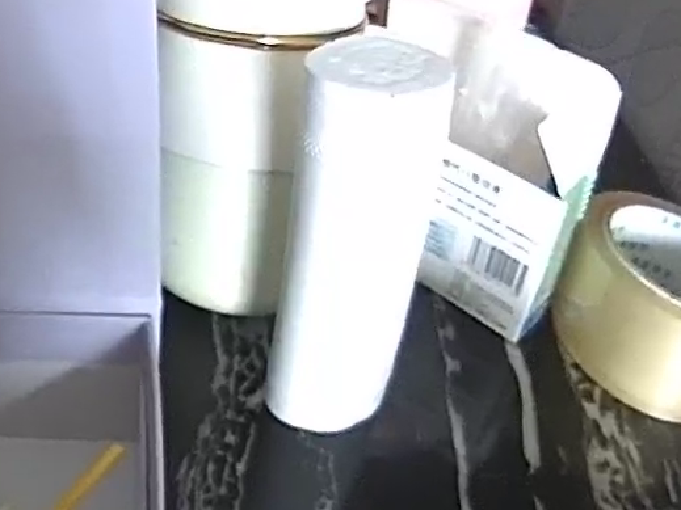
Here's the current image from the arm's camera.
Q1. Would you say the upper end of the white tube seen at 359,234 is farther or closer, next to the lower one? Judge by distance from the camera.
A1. Closer.

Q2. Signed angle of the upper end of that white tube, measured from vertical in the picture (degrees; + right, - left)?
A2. 11

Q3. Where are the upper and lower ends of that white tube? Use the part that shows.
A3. 391,34 and 314,432

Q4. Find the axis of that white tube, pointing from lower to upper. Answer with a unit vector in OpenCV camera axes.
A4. [0.17, -0.81, -0.56]

